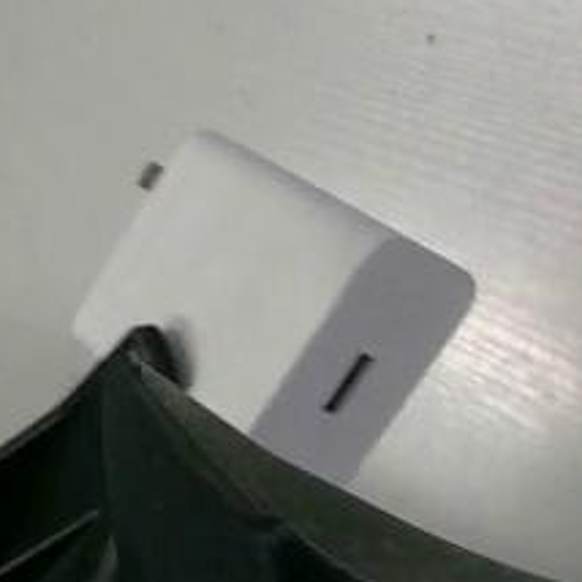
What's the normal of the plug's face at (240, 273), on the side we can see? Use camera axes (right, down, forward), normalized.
[-0.60, -0.28, -0.75]
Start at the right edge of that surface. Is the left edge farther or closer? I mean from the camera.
farther
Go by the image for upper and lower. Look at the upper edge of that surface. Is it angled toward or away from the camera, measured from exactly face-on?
away
